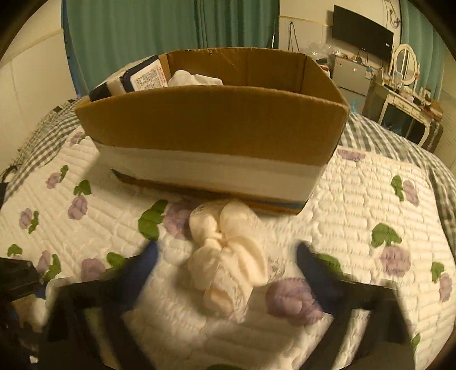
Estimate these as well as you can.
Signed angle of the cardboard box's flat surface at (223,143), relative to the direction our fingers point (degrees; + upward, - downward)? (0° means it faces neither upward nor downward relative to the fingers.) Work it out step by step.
Normal (right, down, forward): [-0.21, 0.75, -0.62]
Fingers: [-0.01, -0.22, 0.97]
Result: -38

